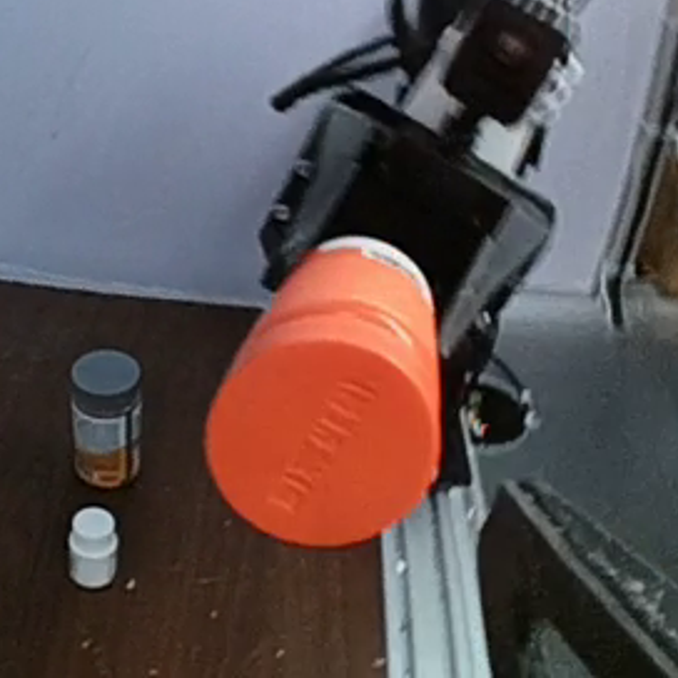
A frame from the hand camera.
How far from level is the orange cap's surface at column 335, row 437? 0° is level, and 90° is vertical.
72 deg
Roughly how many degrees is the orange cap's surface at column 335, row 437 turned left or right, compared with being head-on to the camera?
left by 3 deg
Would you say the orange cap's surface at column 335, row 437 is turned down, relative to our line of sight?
yes
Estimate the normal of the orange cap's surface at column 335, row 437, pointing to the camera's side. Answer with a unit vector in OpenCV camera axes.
[-0.04, 0.36, -0.93]
